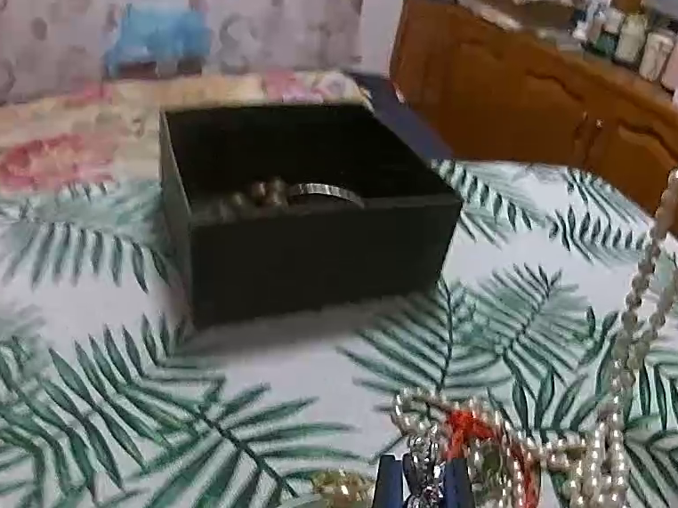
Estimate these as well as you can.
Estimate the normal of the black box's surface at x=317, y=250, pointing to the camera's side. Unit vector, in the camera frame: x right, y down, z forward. x=0.37, y=0.58, z=-0.73
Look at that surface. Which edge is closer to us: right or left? left
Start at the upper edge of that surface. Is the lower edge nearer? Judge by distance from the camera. no
